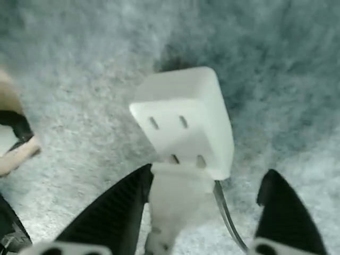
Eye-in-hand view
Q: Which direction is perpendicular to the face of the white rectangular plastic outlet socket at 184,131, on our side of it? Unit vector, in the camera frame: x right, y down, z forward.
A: (-0.31, 0.74, -0.60)
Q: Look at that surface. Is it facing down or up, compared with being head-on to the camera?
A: Down.
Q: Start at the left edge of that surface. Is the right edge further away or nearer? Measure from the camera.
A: Nearer.
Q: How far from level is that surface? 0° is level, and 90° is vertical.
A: 16 deg.
